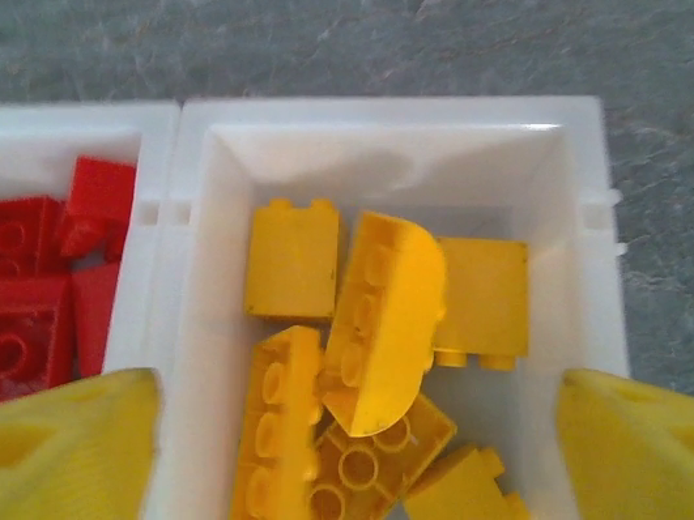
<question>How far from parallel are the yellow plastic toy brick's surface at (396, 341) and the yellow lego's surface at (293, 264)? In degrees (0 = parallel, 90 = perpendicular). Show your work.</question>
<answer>Normal (right, down, forward): (0.60, 0.20, -0.77)
Other normal: (-0.12, -0.19, -0.97)
Result: 50 degrees</answer>
